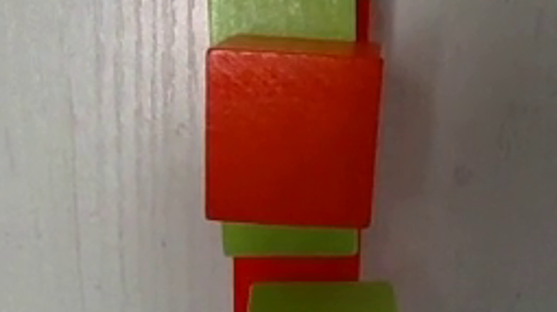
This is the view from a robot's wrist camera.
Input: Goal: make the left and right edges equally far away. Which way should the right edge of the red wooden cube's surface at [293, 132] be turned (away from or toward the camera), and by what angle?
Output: turn it away from the camera by 4°
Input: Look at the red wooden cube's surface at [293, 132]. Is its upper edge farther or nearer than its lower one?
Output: nearer
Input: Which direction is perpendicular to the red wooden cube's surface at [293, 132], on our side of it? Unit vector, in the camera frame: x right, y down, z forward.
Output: [-0.09, 0.20, -0.98]
